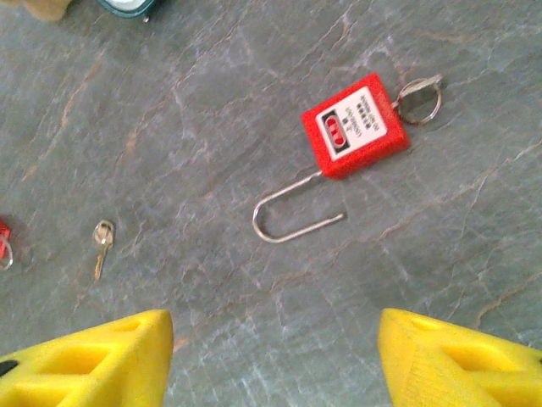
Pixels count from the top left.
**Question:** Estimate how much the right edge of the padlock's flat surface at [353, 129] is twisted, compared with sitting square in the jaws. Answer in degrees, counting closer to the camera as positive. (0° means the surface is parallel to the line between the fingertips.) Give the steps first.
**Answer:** Normal (right, down, forward): [-0.51, -0.04, -0.86]
Line between the fingertips: [1.00, 0.00, -0.01]
Result: 30

